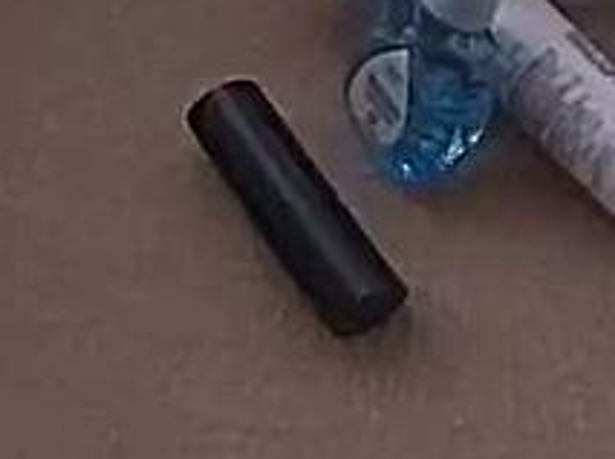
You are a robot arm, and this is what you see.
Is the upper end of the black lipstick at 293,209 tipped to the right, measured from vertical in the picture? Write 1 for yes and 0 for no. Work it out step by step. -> Ends: upper 209,86; lower 382,329
Result: 0
